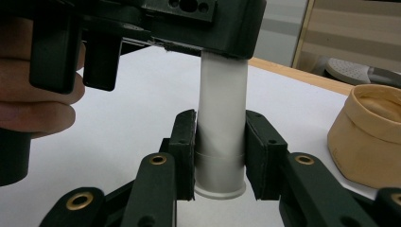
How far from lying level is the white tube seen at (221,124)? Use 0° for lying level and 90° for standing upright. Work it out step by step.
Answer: Ends: upper (223,52); lower (219,199)
Axis, lower to upper (right, down, forward): x=0.03, y=-1.00, z=0.00
Up: x=-0.01, y=-0.81, z=-0.59
Result: 54°
